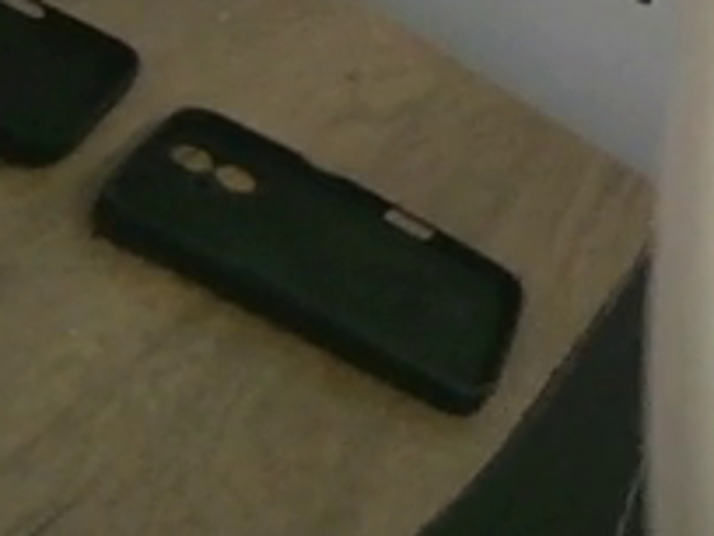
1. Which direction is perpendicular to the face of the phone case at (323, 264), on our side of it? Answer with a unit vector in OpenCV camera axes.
[0.42, -0.71, -0.57]
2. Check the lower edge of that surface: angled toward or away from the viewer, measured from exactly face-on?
Toward the viewer.
